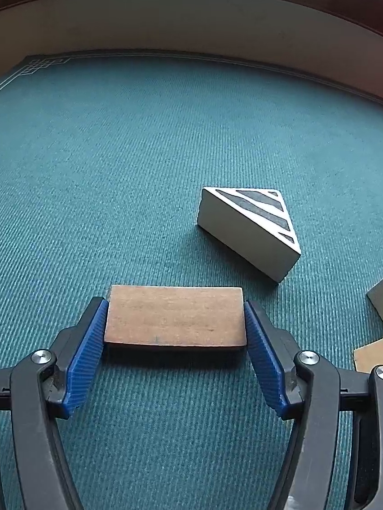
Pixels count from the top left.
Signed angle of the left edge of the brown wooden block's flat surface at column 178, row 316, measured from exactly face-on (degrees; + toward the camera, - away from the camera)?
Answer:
2
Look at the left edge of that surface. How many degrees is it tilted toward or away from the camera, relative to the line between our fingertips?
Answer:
0 deg
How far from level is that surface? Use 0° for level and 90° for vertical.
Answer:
3 deg
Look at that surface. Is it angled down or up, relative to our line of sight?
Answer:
up
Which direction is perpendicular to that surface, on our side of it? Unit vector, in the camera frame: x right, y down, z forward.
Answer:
[0.08, -0.50, -0.86]
